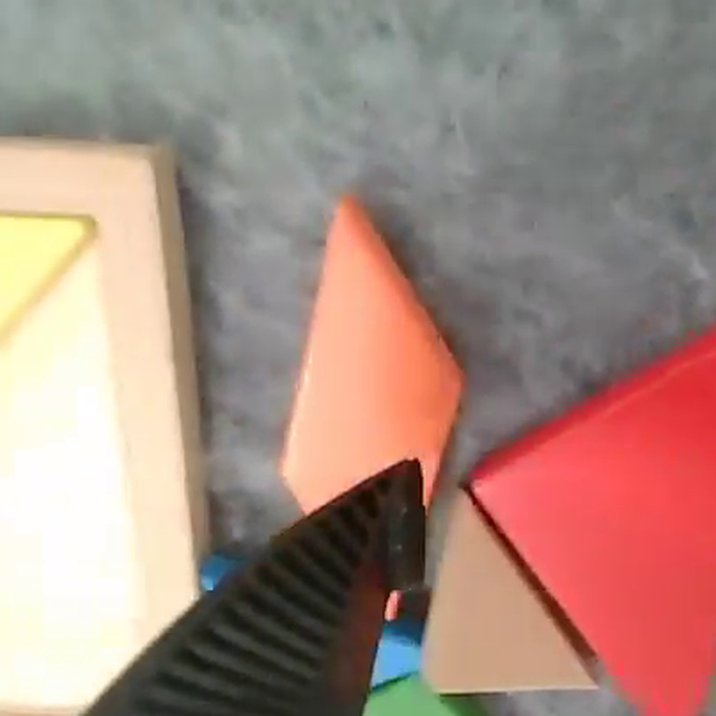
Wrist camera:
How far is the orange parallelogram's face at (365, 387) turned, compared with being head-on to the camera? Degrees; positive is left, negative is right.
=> 12
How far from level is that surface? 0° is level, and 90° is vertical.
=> 4 degrees
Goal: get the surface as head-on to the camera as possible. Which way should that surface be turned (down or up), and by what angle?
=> turn it 23 degrees up
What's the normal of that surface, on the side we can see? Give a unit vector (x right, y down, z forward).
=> x=-0.21, y=0.35, z=-0.91
